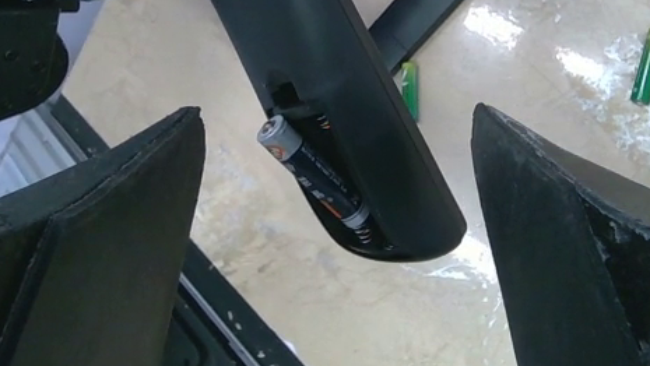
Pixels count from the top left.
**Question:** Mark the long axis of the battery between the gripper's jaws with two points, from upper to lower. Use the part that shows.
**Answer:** (264, 124) and (375, 236)

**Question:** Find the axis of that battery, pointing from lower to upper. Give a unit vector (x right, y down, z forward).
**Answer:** (-0.67, -0.66, -0.35)

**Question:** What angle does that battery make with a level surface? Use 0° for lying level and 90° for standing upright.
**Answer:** 43°

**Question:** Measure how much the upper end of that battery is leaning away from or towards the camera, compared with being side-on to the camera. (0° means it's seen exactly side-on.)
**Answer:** Towards the camera by 20°

